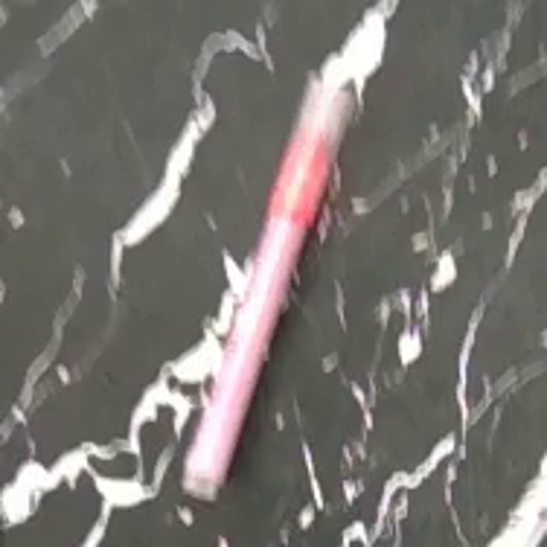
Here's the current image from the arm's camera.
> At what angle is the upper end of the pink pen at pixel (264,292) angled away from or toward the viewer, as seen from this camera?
10 degrees away
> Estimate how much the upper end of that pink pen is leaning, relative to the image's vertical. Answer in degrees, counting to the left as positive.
-18
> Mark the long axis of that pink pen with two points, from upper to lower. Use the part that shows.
(334,80) and (196,498)
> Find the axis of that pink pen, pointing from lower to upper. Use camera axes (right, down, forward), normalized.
(0.32, -0.93, 0.18)
